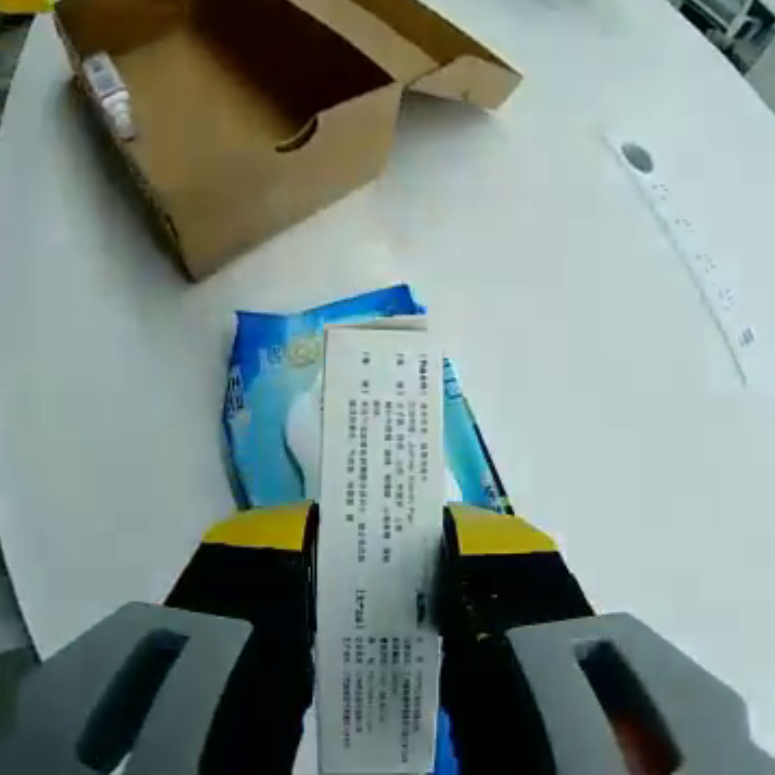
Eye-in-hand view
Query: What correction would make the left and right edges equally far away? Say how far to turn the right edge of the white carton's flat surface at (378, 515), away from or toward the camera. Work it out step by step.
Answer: Normal (right, down, forward): (0.08, -0.19, -0.98)
Result: Turn it toward the camera by 3 degrees
